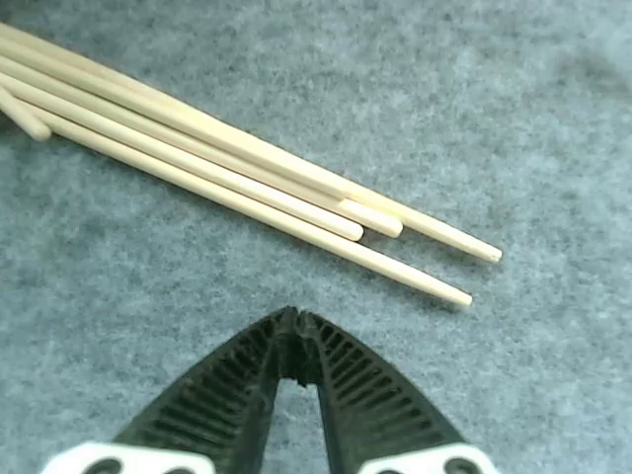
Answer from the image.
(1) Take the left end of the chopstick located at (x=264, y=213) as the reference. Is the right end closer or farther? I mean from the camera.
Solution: closer
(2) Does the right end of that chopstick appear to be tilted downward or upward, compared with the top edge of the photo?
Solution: downward
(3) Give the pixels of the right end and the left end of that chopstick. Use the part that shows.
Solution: (x=471, y=302) and (x=22, y=109)
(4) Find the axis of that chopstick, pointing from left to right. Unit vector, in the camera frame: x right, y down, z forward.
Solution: x=0.92, y=0.39, z=-0.07
